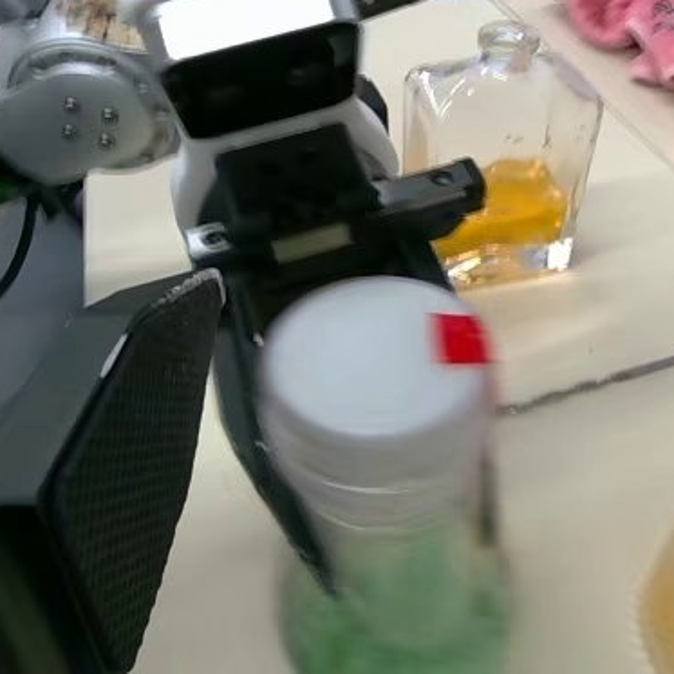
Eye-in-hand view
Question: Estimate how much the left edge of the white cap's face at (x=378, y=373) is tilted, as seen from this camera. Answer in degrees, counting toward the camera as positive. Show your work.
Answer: Normal (right, down, forward): x=-0.12, y=-0.65, z=-0.75
Result: -6

